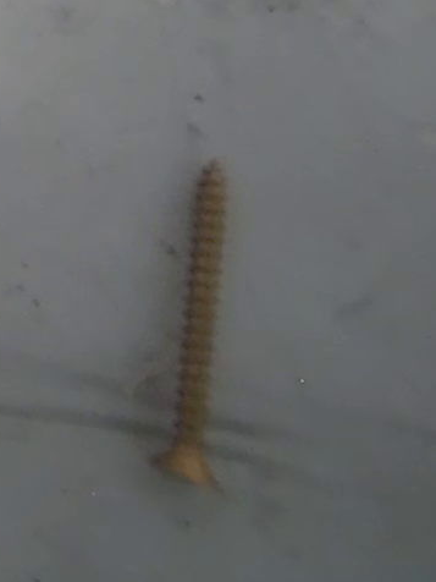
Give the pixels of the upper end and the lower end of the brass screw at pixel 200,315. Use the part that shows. 214,161 and 185,482
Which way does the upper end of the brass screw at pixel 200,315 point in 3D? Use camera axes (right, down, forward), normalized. [0.20, -0.98, 0.08]
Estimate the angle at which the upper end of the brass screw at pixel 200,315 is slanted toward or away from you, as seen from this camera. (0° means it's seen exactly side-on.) Away by 3 deg
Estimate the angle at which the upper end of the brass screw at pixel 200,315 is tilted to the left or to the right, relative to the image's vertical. Right by 5 deg
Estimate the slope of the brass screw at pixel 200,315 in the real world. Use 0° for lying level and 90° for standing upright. 0 deg
